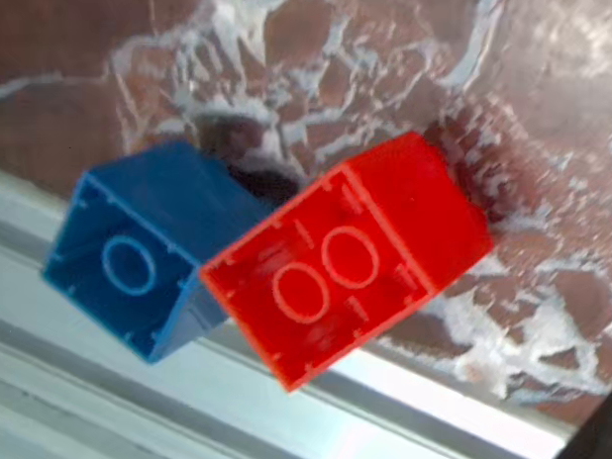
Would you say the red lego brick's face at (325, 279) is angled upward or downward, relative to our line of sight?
downward
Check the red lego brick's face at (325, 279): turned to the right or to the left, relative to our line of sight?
to the left
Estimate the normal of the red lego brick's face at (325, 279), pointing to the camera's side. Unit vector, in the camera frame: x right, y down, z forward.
x=-0.72, y=0.35, z=-0.60
